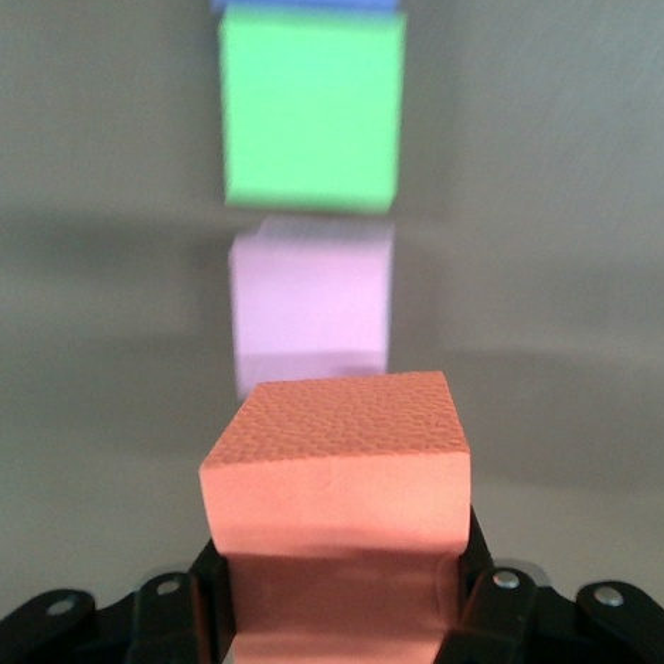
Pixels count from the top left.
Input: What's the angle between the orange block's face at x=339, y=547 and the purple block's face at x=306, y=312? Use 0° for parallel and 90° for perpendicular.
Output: 9°
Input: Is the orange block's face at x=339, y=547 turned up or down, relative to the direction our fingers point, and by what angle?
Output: 5° down
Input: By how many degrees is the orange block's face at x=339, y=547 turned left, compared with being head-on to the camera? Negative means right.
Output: 6
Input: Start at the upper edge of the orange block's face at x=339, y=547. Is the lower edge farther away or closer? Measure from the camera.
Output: Farther away
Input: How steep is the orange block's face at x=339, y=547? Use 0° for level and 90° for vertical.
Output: 8°
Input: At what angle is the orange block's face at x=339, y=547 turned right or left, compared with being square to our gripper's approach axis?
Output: 1° left
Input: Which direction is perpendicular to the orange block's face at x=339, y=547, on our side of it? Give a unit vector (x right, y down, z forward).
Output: x=-0.10, y=0.22, z=-0.97
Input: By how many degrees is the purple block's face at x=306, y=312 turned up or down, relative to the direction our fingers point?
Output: 14° down
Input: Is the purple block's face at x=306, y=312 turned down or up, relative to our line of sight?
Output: Down
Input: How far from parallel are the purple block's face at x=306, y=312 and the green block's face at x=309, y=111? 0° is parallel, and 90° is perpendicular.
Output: 4°
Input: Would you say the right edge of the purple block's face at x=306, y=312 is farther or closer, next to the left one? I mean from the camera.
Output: Closer
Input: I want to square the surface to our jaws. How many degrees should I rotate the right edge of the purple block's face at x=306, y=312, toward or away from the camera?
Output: Turn it 2° away from the camera
